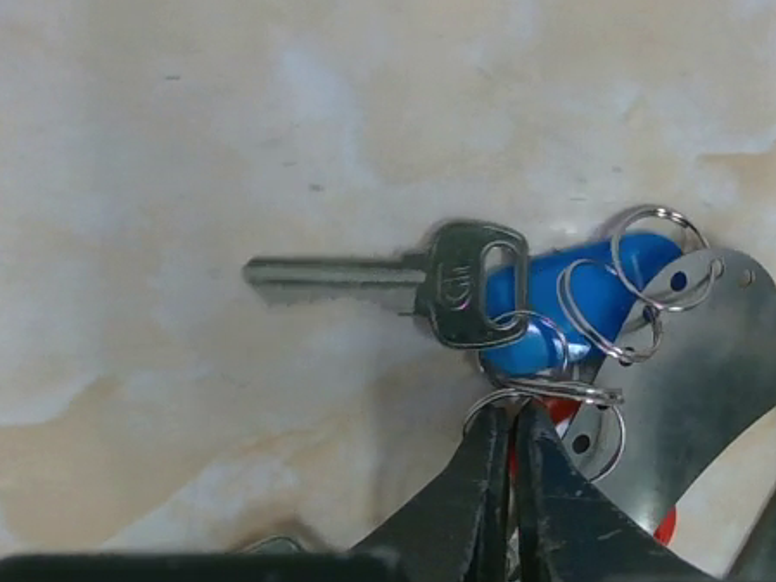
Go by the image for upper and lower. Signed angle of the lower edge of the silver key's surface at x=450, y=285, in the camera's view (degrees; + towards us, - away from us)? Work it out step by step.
Normal (right, down, forward): (0.05, 0.03, -1.00)
Result: -2
